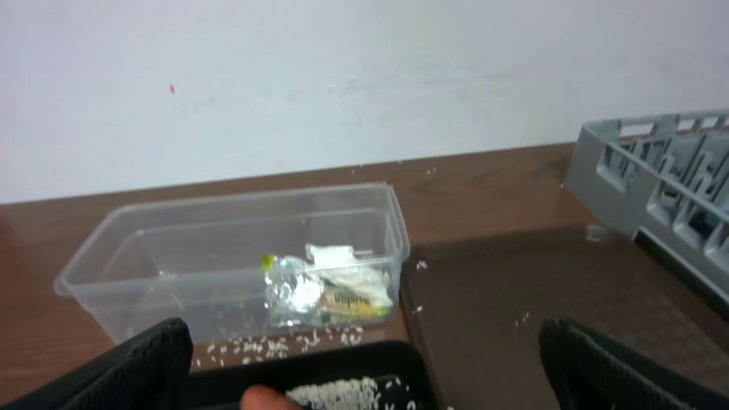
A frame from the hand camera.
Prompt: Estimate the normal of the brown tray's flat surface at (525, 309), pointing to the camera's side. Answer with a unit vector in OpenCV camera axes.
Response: x=-0.05, y=-0.83, z=-0.56

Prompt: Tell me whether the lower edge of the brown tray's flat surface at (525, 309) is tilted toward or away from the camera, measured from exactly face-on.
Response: Toward the camera

